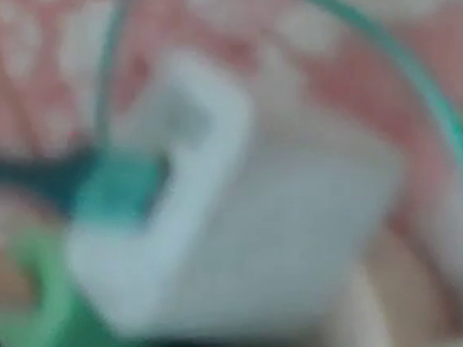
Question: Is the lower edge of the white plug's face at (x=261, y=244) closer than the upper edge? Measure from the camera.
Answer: No.

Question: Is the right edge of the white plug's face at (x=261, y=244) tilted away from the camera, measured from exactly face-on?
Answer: Yes.

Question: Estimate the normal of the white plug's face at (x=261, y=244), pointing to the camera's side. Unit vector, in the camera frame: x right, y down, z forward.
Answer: x=0.48, y=0.57, z=-0.67

